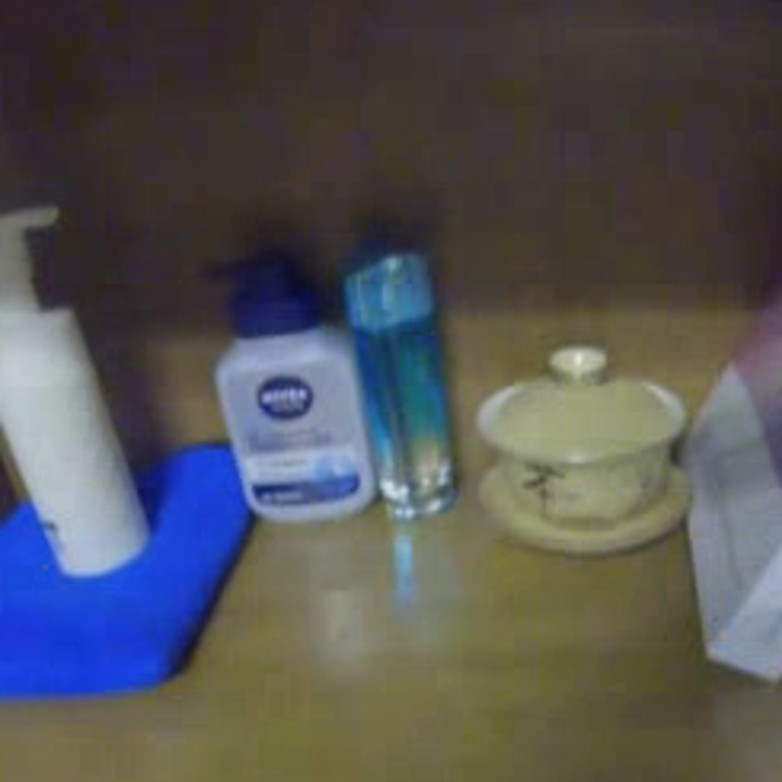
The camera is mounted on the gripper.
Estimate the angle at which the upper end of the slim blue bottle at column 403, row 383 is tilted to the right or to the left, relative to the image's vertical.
To the left by 8 degrees.

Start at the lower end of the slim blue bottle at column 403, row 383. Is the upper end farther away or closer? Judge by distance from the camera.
Closer.

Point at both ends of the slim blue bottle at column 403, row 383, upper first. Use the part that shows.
column 384, row 250 and column 423, row 517

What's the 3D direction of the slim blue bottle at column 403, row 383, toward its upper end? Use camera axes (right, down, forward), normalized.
x=-0.12, y=-0.85, z=-0.52

